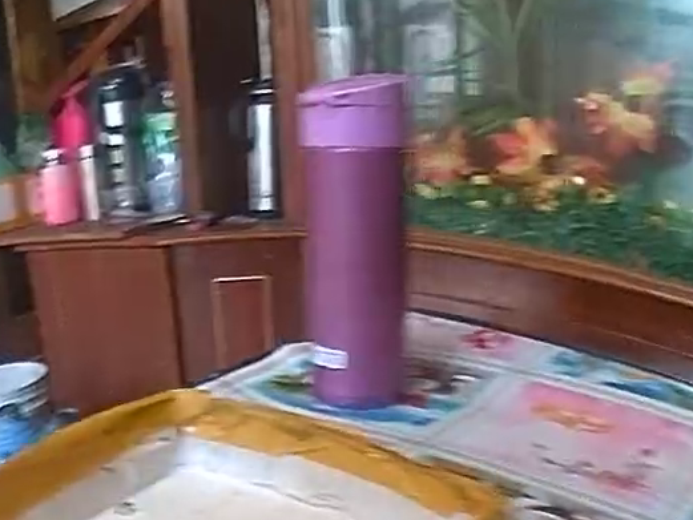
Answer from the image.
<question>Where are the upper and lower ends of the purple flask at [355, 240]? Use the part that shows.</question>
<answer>[344, 74] and [362, 408]</answer>
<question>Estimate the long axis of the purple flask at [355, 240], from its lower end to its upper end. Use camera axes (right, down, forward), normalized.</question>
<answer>[-0.03, -0.99, -0.16]</answer>
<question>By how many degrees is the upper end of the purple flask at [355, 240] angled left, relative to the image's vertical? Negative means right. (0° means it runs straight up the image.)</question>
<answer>3</answer>
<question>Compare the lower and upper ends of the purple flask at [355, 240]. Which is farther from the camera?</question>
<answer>The lower end.</answer>
